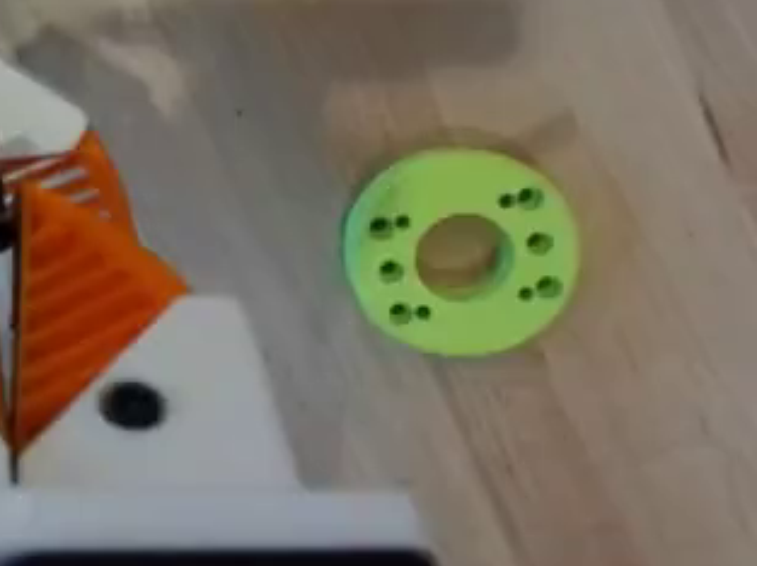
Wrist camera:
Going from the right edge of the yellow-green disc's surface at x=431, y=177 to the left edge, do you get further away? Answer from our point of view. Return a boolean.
False
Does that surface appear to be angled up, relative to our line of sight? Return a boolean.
False
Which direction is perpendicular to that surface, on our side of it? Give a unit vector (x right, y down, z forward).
(0.17, 0.28, -0.94)
